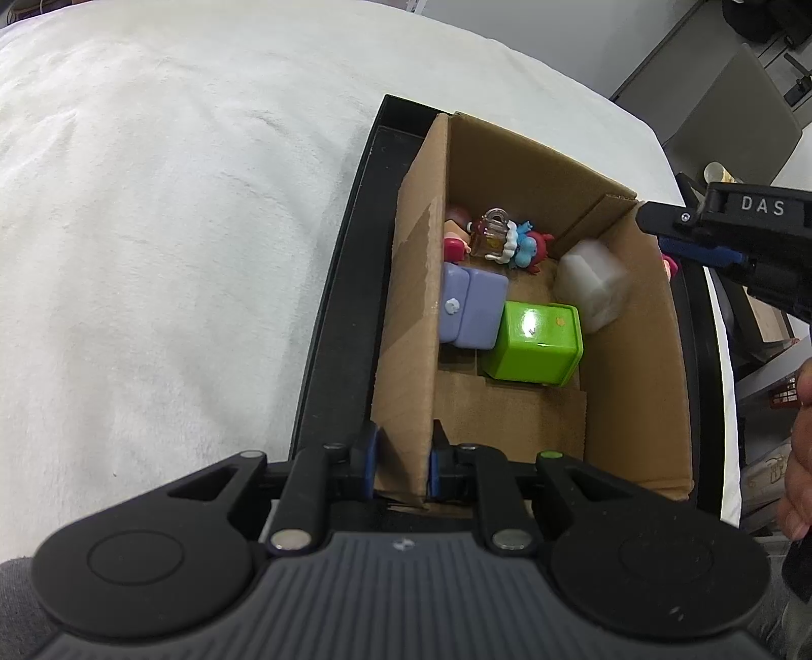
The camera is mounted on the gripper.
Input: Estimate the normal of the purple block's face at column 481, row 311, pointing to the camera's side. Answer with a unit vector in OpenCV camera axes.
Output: (0.29, 0.14, -0.95)
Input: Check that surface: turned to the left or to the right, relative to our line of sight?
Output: Right.
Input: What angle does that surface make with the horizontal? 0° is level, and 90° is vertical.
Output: 29 degrees.
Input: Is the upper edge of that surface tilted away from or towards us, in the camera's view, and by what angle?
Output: 6 degrees towards.
